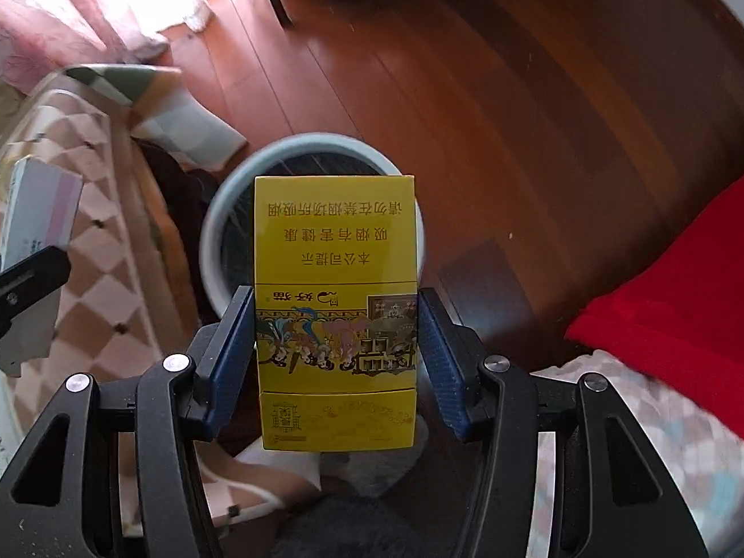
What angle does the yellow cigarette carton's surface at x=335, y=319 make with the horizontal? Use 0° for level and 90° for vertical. 17 deg.
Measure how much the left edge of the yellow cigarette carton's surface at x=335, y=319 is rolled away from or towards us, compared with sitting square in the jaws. 1 deg towards.
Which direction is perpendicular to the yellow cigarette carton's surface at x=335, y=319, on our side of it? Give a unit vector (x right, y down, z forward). x=0.12, y=0.06, z=-0.99
